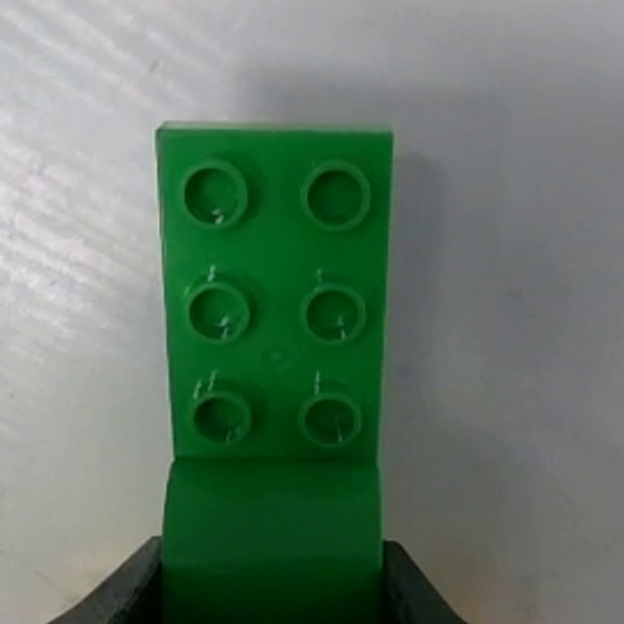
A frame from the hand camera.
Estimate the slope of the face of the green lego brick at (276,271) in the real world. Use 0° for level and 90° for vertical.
3 degrees

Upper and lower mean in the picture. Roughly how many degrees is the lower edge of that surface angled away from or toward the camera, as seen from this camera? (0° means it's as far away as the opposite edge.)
away from the camera by 14 degrees

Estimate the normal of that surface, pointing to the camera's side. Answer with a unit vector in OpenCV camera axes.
x=0.03, y=0.28, z=-0.96

